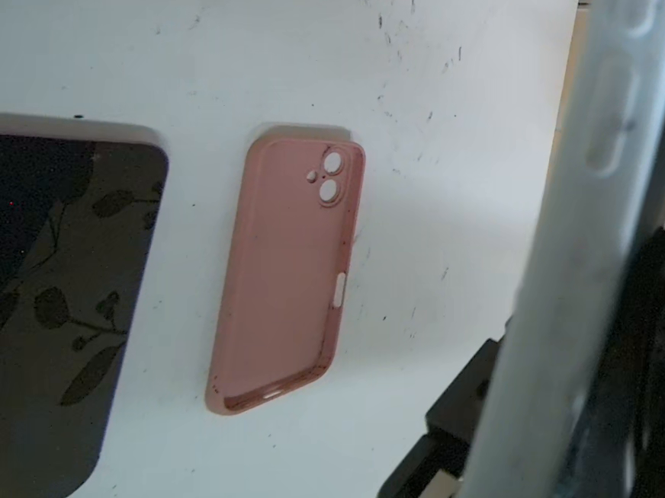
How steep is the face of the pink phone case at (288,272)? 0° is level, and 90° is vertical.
0 deg
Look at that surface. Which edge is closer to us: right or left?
left
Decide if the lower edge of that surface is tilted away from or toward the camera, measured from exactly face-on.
away
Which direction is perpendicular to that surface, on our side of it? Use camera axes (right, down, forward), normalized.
[0.72, 0.13, -0.68]
